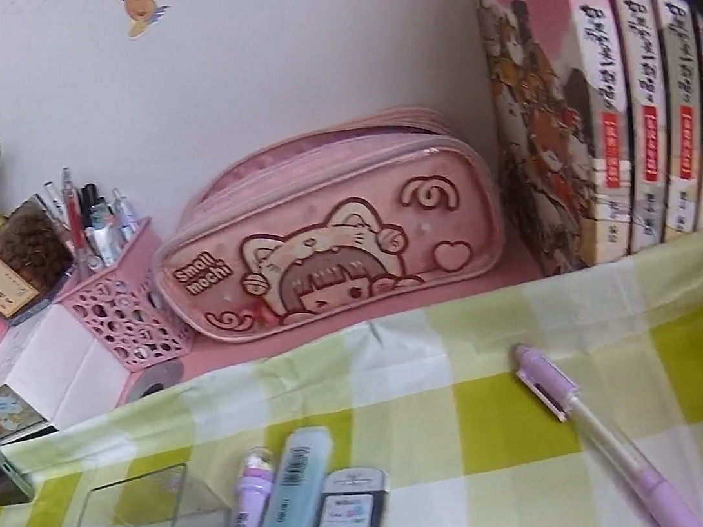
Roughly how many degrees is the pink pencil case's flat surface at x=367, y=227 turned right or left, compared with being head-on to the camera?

right by 5 degrees

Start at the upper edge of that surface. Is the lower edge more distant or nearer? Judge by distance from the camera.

more distant

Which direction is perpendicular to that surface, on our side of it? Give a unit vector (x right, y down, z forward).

[0.05, 0.46, -0.89]

